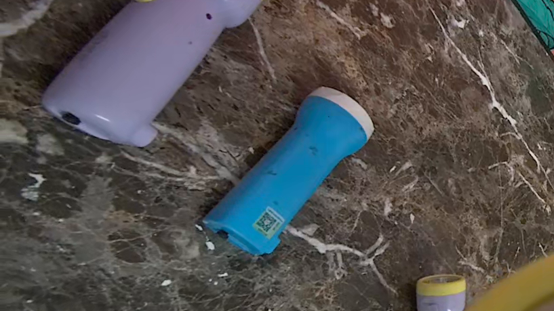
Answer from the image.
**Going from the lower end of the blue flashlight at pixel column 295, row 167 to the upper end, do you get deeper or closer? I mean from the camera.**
Deeper.

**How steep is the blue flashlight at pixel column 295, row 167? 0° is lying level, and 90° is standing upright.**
8 degrees.

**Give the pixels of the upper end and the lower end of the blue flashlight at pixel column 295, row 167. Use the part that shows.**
column 353, row 99 and column 231, row 243

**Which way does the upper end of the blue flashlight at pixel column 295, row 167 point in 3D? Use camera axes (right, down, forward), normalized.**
(0.58, -0.76, 0.29)

